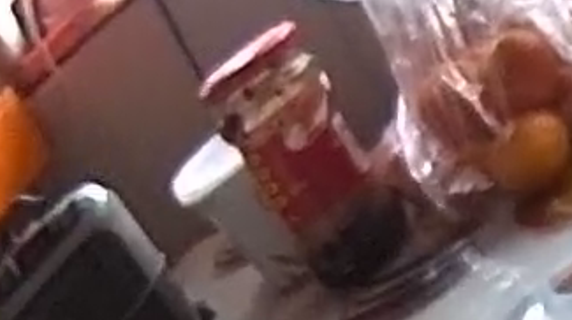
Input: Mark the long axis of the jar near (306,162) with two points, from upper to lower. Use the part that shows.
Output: (248,41) and (371,279)
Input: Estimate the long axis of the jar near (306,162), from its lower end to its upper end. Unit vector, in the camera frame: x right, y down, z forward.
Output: (-0.50, -0.84, -0.21)
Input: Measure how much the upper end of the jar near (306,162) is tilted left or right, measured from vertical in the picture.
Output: left by 27°
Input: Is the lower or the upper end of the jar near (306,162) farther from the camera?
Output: the lower end
